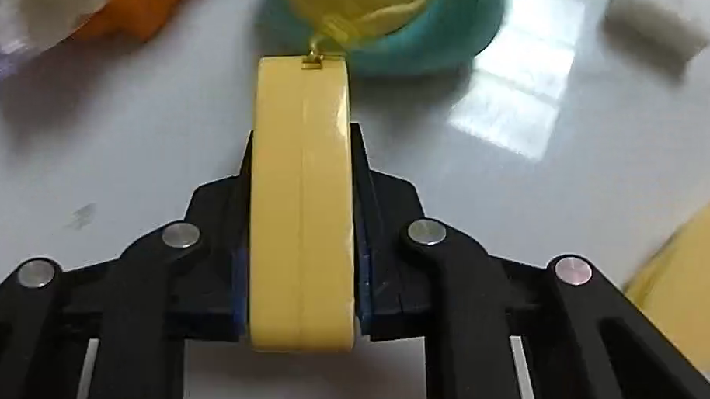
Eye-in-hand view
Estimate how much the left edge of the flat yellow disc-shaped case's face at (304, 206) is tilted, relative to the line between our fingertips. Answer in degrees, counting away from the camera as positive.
6

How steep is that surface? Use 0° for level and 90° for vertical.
9°

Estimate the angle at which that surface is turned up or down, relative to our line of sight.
18° up

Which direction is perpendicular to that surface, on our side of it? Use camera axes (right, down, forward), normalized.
x=-0.01, y=-0.32, z=-0.95

